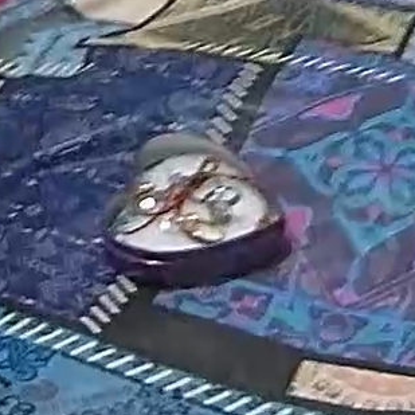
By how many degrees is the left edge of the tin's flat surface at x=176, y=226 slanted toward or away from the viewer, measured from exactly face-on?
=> 2° away
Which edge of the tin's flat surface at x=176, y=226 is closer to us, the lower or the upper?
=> lower
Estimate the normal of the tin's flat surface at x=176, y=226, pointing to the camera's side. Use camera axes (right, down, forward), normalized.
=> [0.00, -0.55, -0.83]
